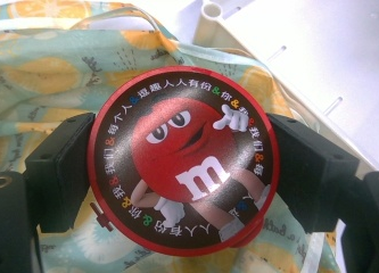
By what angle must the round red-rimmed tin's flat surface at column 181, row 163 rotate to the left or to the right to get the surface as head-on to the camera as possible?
turn it left by 4 degrees
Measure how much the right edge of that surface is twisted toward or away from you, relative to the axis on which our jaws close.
0 degrees
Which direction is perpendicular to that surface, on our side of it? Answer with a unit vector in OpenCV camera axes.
x=0.10, y=-0.19, z=-0.98
